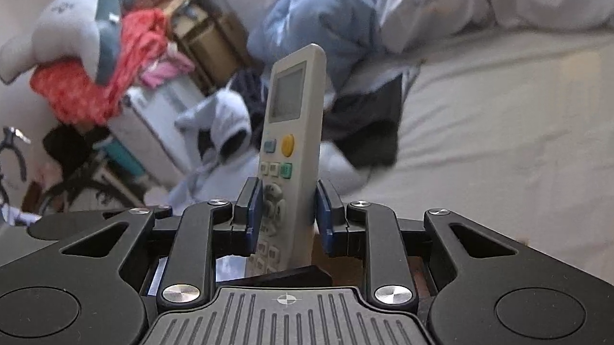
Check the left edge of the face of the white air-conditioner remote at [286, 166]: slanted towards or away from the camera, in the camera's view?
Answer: Away from the camera
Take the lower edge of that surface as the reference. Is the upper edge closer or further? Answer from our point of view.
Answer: Further
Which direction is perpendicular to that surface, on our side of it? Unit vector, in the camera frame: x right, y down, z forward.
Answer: x=-0.73, y=-0.15, z=-0.67
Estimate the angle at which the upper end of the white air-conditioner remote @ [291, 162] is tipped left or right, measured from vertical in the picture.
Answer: 5° right
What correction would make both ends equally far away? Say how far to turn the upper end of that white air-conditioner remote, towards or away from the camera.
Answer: Turn it 10° towards the camera
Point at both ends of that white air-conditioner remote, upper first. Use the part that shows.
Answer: [300, 43] and [282, 279]
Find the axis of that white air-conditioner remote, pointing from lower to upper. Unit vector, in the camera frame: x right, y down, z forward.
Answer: x=0.07, y=-0.99, z=0.13
